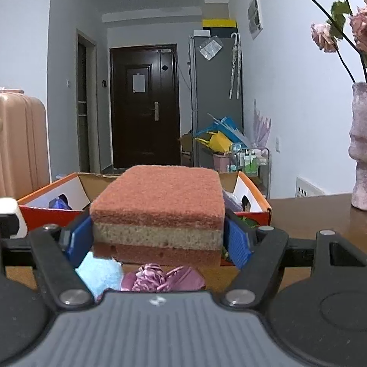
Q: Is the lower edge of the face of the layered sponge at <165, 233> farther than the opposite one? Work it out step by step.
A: Normal (right, down, forward): x=0.00, y=0.29, z=-0.96
Result: Yes
